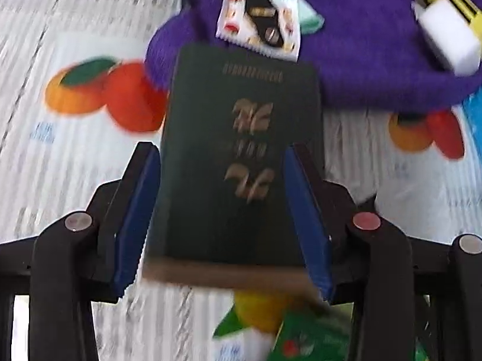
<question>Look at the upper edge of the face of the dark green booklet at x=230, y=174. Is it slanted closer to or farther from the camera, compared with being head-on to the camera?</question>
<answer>farther</answer>
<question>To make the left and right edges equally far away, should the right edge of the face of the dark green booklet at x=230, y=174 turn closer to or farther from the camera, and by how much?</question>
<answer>turn it closer to the camera by 10 degrees</answer>
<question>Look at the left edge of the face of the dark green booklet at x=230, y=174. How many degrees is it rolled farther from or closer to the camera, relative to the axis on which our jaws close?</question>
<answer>closer by 8 degrees</answer>
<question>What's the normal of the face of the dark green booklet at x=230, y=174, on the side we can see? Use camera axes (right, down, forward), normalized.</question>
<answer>(0.19, -0.28, -0.94)</answer>
